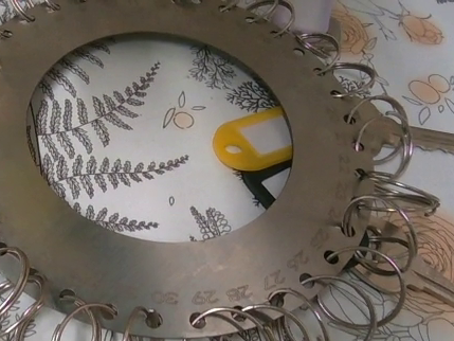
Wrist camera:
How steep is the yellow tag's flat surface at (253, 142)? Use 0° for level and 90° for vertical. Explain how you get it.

Normal (right, down, forward): x=0.22, y=-0.62, z=-0.75
Up: x=0.31, y=-0.57, z=-0.76
Result: 6°.

